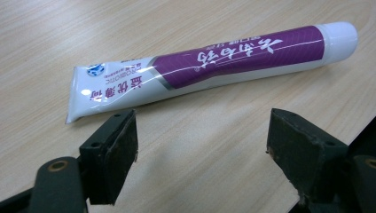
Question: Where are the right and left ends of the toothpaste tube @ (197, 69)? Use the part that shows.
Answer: (356, 37) and (58, 98)

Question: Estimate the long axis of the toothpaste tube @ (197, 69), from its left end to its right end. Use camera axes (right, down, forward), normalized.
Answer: [0.98, -0.19, -0.08]

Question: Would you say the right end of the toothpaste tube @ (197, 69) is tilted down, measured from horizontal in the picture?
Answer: No.

